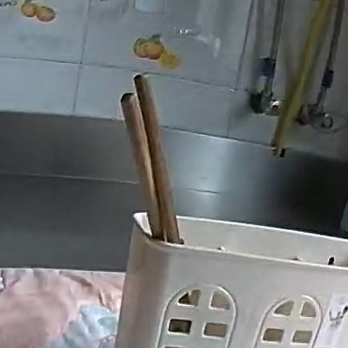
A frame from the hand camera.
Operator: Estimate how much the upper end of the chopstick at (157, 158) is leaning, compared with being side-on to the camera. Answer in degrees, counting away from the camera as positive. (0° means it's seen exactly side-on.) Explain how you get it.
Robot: Ends: upper (140, 73); lower (173, 244)
Axis, lower to upper (right, down, forward): x=-0.14, y=-0.86, z=-0.49
Result: -28
